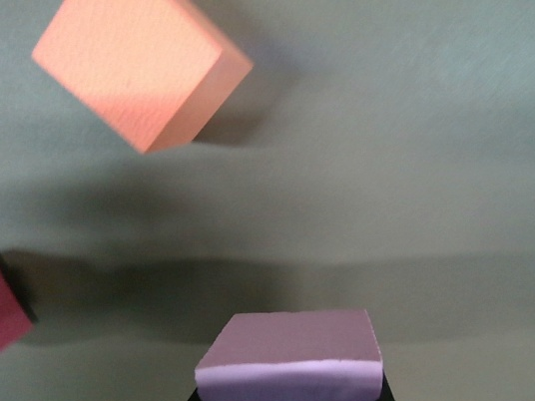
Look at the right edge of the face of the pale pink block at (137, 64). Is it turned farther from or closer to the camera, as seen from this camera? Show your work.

Normal (right, down, forward): [-0.12, 0.34, -0.93]
Result: Closer

